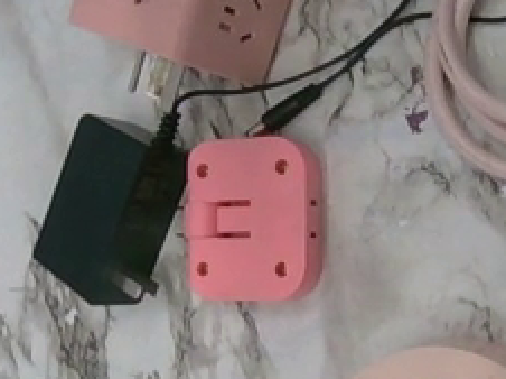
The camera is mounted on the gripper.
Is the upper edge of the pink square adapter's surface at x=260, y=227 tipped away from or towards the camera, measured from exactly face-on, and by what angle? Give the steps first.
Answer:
Normal (right, down, forward): x=-0.50, y=-0.08, z=-0.87
Result: away from the camera by 3°
